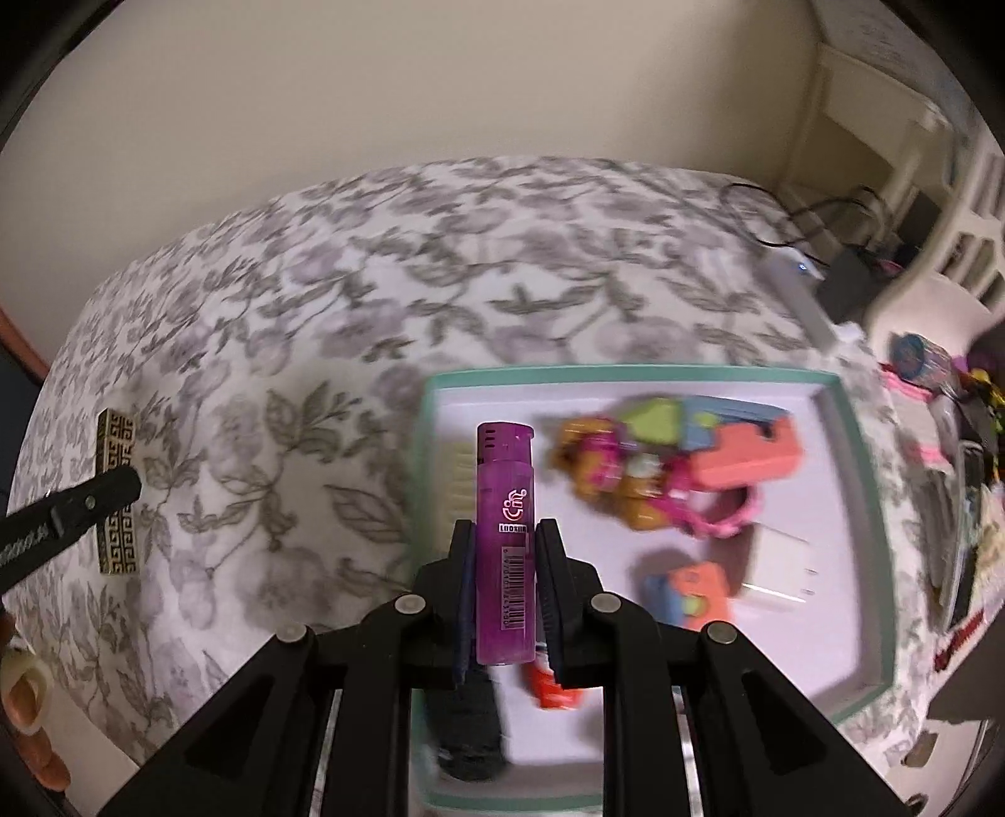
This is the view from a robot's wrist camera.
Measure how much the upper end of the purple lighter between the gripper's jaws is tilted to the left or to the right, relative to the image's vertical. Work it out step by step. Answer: Ends: upper (501,421); lower (507,665)
Result: 1 deg left
